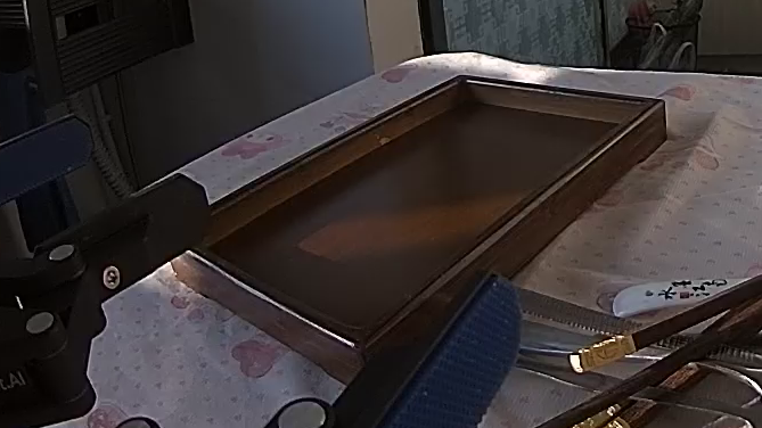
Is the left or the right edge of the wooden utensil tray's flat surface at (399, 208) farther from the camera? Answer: Left
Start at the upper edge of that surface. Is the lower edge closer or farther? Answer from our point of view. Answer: Closer
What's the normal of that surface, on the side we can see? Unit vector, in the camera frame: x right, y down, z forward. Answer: [-0.21, -0.87, -0.44]
